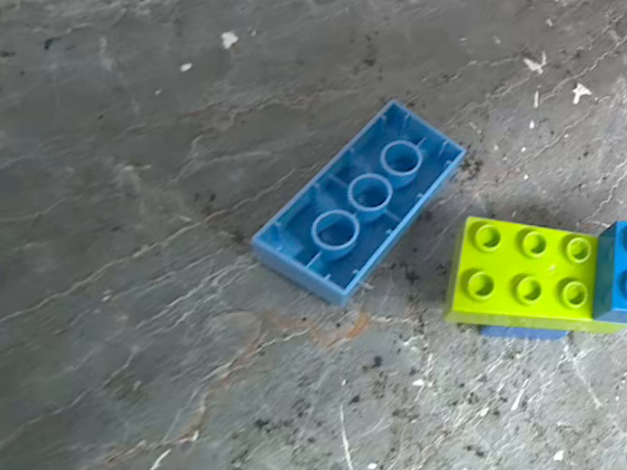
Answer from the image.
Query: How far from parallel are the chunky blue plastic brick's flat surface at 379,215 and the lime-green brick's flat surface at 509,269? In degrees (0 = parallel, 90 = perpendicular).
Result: 3°
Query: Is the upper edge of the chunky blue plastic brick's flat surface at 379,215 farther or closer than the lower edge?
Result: Farther
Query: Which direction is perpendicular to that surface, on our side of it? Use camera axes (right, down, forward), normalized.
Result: [0.01, -0.28, -0.96]
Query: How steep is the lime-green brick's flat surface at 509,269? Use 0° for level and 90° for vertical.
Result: 4°
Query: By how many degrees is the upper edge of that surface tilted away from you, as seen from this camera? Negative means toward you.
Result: 12
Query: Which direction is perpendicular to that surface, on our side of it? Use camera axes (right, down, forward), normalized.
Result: [-0.03, -0.26, -0.97]
